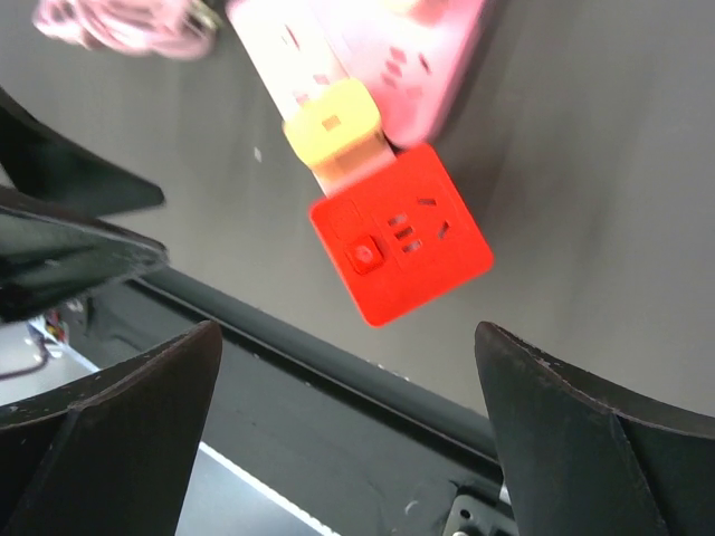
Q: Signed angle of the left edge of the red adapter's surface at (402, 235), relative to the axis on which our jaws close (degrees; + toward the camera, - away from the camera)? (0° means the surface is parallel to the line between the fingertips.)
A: -8
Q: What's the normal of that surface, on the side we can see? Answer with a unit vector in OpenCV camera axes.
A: [-0.12, -0.04, -0.99]
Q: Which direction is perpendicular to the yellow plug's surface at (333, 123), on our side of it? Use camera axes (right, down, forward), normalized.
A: [-0.14, -0.03, -0.99]
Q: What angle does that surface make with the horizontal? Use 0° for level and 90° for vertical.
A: 25°.
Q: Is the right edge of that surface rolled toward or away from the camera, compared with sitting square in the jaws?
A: Toward the camera.
